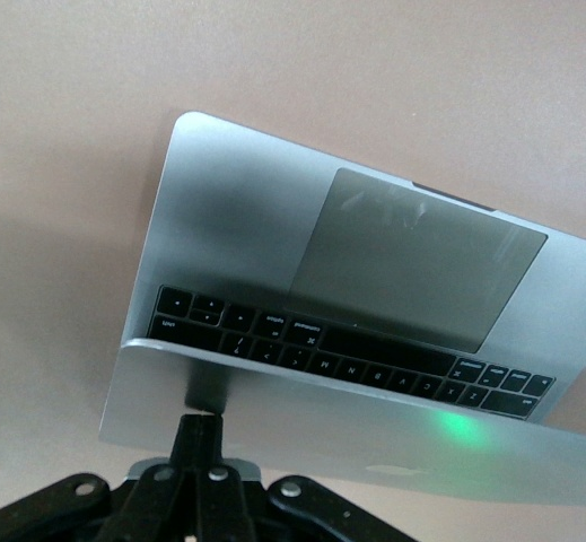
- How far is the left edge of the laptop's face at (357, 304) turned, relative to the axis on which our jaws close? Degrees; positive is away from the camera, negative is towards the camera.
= -5
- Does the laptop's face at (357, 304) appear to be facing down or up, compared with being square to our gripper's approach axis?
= Down
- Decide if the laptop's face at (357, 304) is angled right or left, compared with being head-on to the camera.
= Right
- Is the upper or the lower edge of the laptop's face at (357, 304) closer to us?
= Upper
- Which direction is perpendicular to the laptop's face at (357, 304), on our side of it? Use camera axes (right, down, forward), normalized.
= [0.23, 0.40, -0.89]
